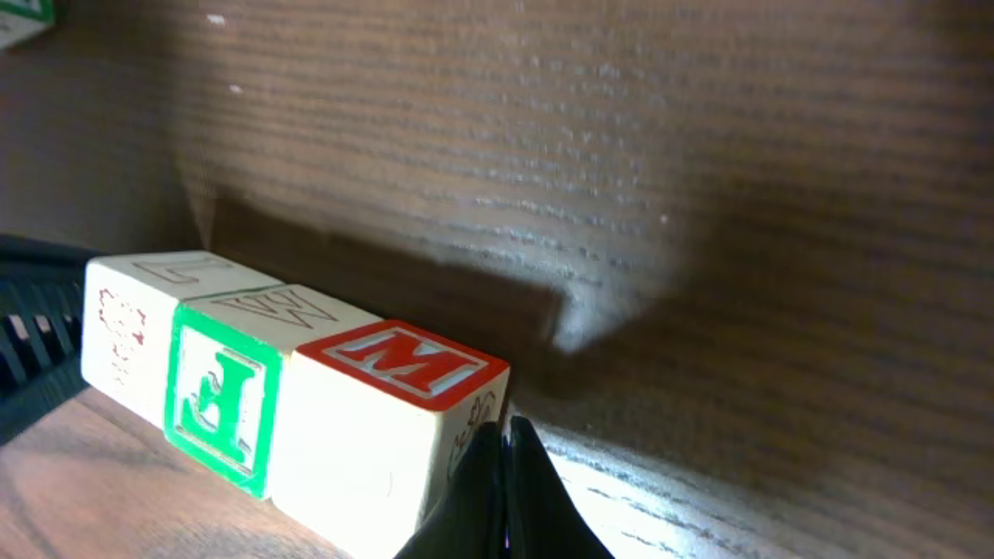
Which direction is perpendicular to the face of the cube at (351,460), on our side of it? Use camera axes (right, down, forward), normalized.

x=-0.36, y=0.09, z=-0.93

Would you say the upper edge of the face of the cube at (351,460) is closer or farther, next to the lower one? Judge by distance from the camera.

Closer.

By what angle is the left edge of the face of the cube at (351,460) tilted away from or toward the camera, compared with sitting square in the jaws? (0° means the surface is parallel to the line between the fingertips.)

Away by 21 degrees.

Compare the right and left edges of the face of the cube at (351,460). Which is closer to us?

Right.

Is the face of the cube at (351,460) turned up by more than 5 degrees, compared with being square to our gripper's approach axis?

Yes.

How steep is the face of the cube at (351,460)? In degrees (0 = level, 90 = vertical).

3 degrees.

